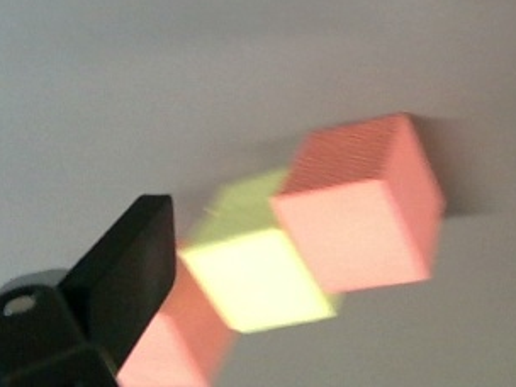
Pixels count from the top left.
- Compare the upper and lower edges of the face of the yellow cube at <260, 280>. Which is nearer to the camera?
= Upper
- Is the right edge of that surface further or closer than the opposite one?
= Closer
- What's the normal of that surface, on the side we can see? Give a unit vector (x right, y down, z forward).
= (-0.34, 0.60, -0.72)
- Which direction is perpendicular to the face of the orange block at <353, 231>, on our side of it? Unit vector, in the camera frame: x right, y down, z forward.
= (-0.33, 0.61, -0.72)
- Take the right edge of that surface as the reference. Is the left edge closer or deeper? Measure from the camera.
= Deeper
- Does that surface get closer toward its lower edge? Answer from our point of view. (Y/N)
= N
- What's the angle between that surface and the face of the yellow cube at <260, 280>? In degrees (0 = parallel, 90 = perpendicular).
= 1 degree
